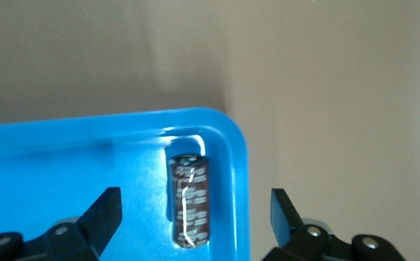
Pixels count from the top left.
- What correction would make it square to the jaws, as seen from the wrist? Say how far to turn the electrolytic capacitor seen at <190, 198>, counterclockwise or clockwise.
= turn it counterclockwise by 2 deg
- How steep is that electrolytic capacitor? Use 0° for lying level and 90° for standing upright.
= 4 deg
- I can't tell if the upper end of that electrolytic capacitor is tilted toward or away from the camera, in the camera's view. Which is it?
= toward
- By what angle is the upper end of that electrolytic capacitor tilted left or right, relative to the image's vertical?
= 0 deg
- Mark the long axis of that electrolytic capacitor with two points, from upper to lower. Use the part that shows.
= <190, 152> and <190, 248>
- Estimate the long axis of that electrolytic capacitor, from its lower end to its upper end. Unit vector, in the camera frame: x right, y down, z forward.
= [0.01, -0.96, -0.28]
